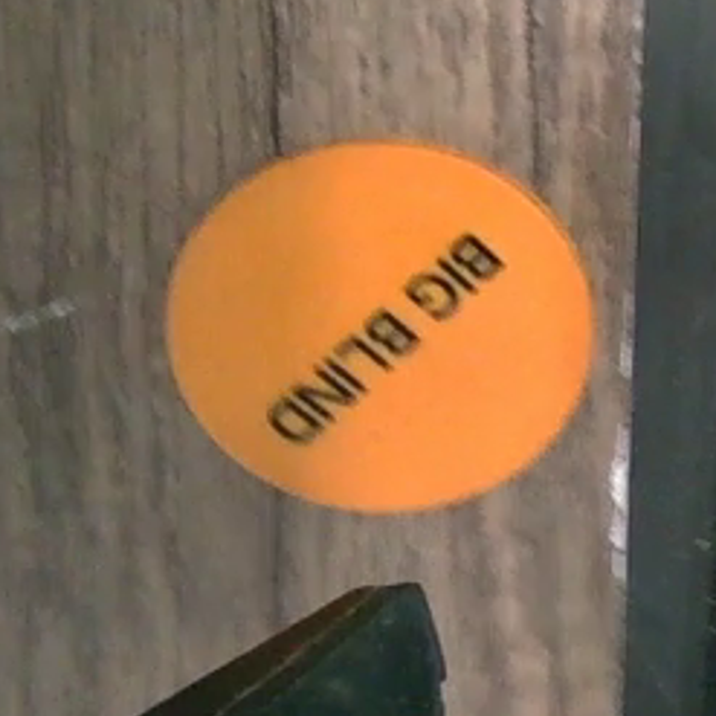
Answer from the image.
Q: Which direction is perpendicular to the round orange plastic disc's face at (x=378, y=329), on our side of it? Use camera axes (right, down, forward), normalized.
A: x=-0.17, y=0.36, z=-0.92
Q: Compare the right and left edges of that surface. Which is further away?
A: left
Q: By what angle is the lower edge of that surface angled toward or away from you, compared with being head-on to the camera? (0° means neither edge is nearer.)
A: 20 deg away
